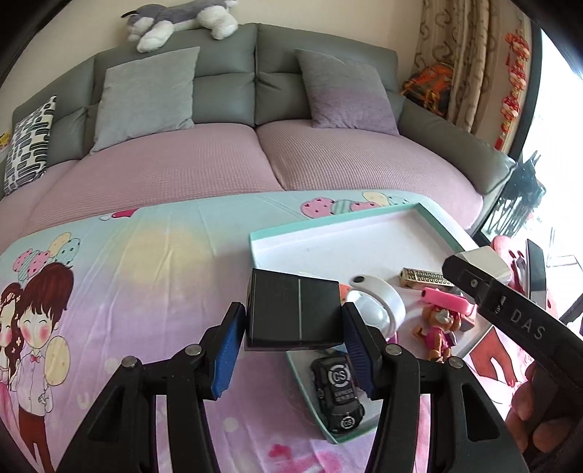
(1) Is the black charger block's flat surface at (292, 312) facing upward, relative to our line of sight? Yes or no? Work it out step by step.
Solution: Normal (right, down, forward): (0.23, -0.55, -0.80)
Result: Yes.
